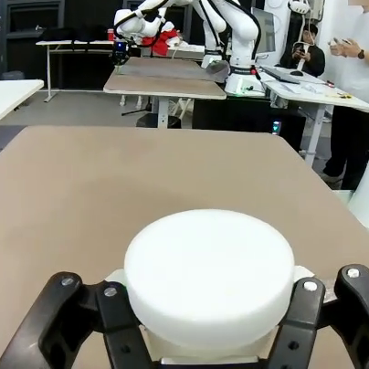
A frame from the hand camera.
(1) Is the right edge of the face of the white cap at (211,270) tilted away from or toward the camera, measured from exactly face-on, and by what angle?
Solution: 0°
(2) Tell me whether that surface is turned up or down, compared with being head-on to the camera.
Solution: up
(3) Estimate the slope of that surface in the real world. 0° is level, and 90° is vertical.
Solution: 9°
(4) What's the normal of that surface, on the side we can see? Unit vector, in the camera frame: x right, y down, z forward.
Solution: x=-0.05, y=-0.82, z=-0.57
